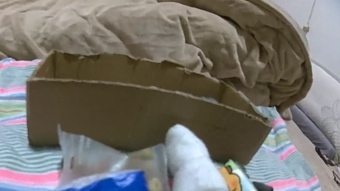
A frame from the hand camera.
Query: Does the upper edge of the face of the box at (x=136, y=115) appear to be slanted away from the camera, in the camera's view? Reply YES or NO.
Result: NO
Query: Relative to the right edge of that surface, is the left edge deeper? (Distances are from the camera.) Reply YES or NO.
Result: NO
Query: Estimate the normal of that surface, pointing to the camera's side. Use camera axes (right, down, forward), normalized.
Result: [0.28, 0.45, -0.85]
